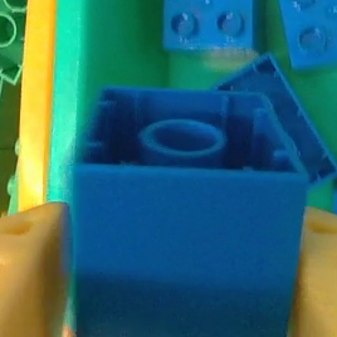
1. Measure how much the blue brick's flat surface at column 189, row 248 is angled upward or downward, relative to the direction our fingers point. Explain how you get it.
Normal (right, down, forward): (-0.07, 0.54, -0.84)
Fingers: (-0.01, -0.65, 0.76)
Result: 7° upward.
